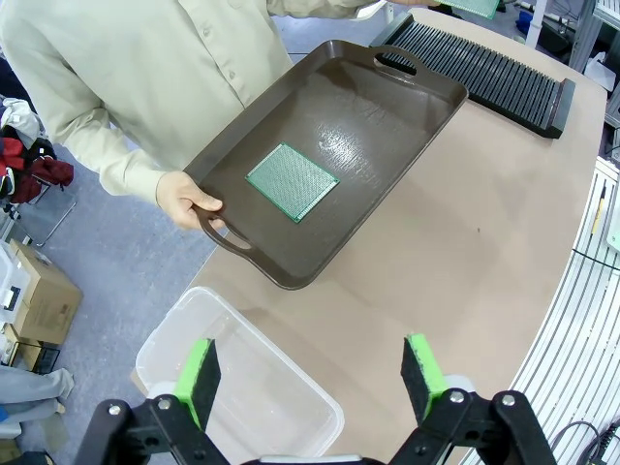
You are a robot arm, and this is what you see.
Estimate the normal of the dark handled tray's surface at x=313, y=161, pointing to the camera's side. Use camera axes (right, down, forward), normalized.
x=-0.29, y=-0.37, z=-0.88

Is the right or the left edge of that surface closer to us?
Right

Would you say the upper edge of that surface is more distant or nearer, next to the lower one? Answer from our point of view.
More distant

